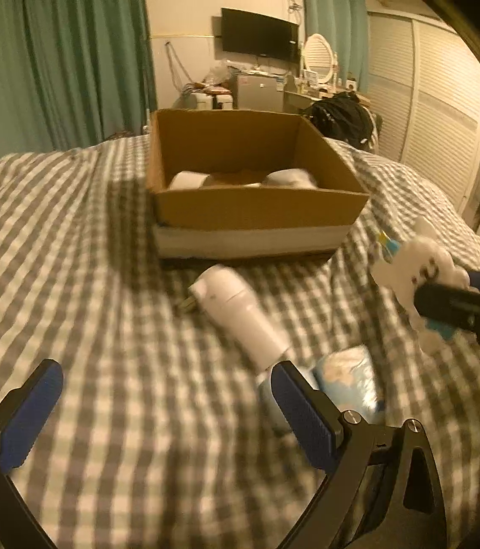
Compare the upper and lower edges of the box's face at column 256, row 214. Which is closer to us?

Upper.

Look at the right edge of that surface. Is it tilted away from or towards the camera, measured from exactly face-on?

Away.

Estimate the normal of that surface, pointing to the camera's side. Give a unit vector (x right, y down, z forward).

x=0.21, y=0.81, z=-0.54

